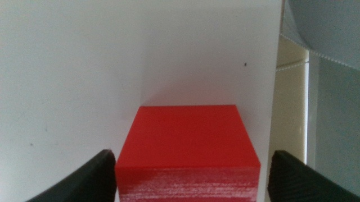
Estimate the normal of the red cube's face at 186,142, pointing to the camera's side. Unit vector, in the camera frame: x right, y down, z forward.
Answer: (-0.03, -0.92, -0.39)
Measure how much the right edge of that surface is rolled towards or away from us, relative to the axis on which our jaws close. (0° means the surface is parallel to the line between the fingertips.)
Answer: towards us by 2 deg
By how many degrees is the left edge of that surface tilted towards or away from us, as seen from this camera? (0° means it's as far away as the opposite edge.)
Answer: away from us by 2 deg
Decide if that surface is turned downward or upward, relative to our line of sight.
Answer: upward
